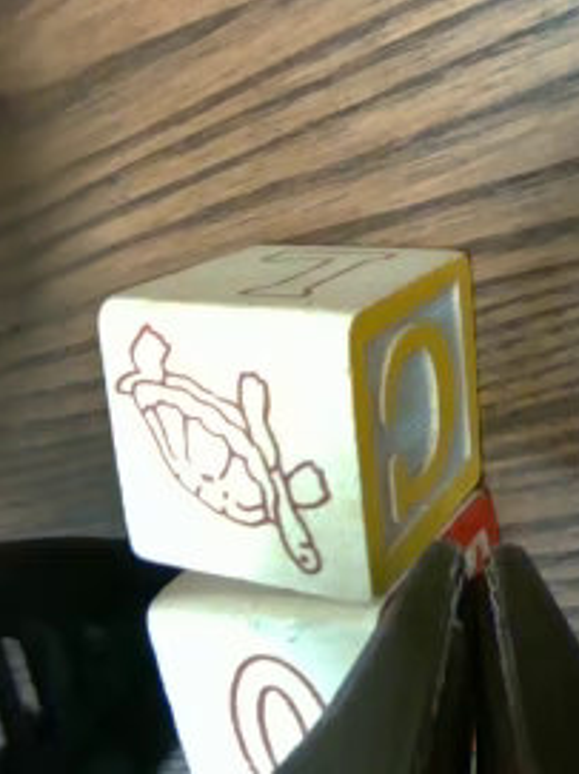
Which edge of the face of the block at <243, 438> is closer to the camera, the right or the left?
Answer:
Right
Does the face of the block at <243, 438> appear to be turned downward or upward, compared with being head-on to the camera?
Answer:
Down
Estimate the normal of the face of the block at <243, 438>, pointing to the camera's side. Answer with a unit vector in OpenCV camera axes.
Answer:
(-0.50, 0.34, -0.80)
